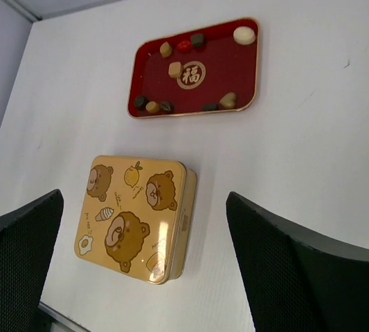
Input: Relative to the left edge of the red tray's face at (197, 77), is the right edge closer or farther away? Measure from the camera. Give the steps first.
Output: Normal (right, down, forward): [-0.37, -0.22, -0.90]
Result: closer
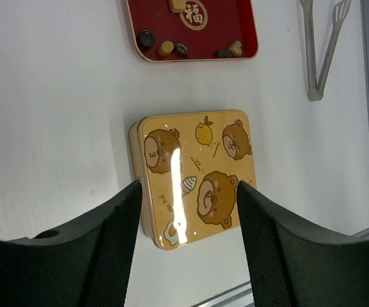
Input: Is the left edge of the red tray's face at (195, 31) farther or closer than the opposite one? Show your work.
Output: Normal (right, down, forward): [0.44, -0.02, -0.90]
Result: closer
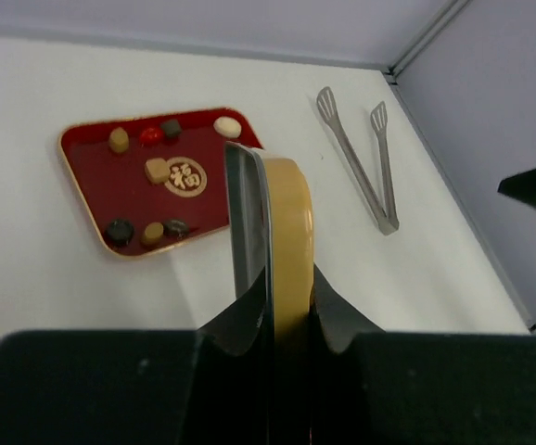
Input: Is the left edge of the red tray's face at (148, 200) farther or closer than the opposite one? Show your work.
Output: Normal (right, down, forward): [0.43, -0.43, -0.79]
Result: closer
